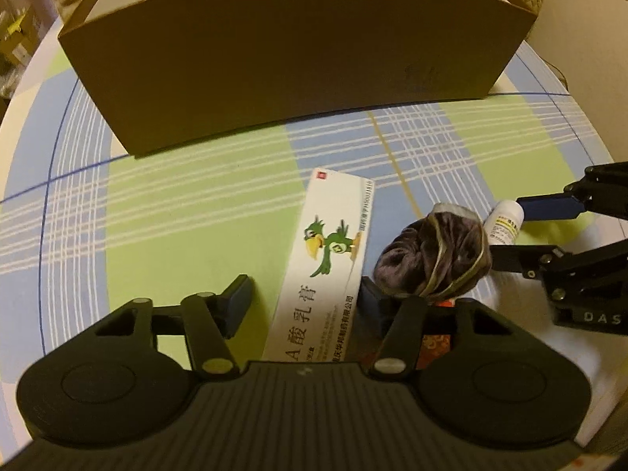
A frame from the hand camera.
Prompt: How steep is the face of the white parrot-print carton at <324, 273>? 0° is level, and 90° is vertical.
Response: 4 degrees

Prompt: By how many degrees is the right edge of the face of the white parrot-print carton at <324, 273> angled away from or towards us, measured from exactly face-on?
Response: 7 degrees away

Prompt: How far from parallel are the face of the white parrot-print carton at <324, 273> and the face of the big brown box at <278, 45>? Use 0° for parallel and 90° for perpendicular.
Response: 87 degrees

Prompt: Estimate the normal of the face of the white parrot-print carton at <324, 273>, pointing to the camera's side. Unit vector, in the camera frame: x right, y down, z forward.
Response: [0.08, -0.25, -0.96]

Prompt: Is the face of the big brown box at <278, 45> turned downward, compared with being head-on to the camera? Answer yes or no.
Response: Yes

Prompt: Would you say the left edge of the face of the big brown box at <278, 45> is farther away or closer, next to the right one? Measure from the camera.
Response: Closer

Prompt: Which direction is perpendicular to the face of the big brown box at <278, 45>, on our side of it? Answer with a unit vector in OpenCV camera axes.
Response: [0.28, 0.92, -0.28]

